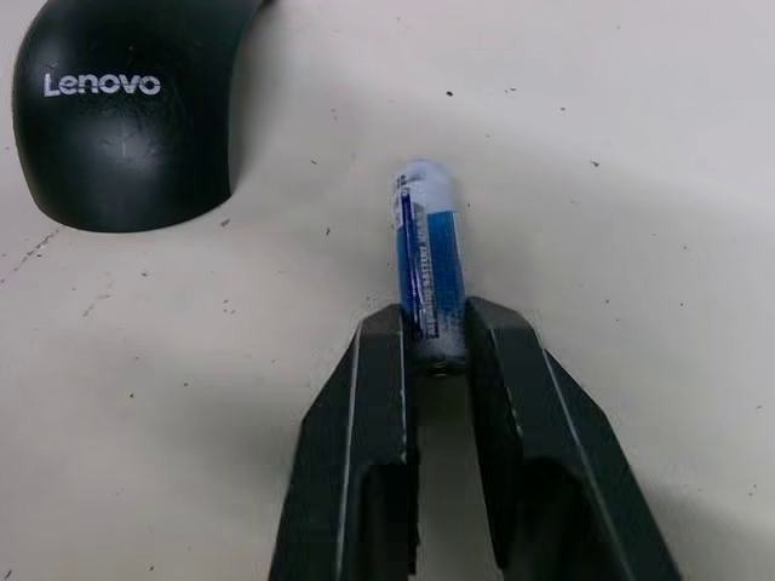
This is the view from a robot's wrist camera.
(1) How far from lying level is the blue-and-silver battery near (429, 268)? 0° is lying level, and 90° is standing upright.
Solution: 1 degree.
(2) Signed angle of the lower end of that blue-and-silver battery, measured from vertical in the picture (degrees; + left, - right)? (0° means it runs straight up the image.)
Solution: -4
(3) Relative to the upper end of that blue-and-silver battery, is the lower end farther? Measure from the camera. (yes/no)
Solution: No.
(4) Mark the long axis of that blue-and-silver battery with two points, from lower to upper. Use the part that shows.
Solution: (437, 374) and (421, 160)
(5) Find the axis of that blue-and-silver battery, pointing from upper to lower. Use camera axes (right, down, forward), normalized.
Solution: (0.02, 0.88, -0.48)
